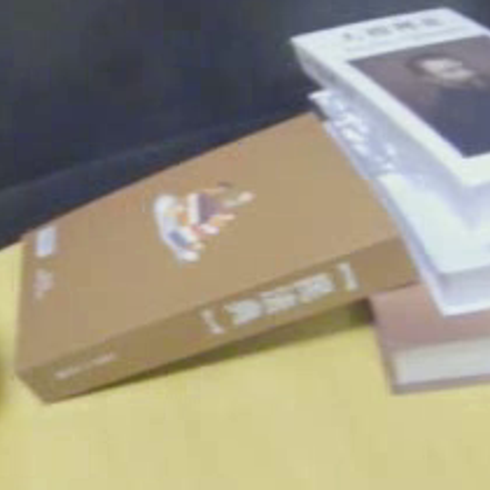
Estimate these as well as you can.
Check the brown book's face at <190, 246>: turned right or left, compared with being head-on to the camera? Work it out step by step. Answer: Normal (right, down, forward): (-0.36, -0.72, -0.60)
Result: Left.
